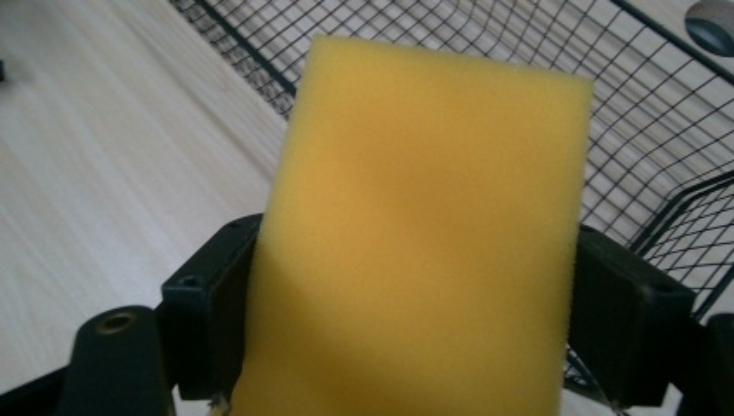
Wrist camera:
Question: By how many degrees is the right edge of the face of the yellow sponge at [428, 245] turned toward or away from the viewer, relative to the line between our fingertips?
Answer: 3 degrees toward

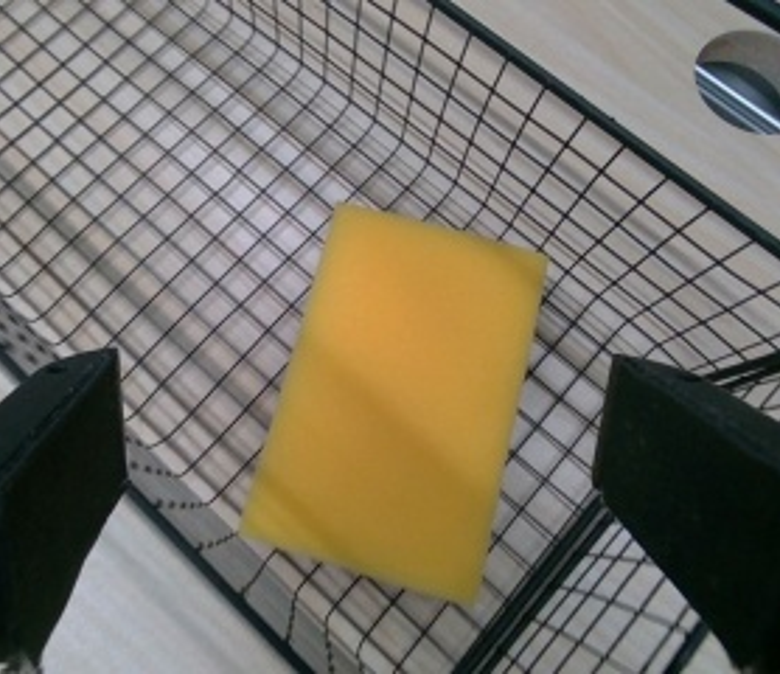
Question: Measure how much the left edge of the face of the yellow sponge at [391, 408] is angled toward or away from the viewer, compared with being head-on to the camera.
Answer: 7 degrees toward

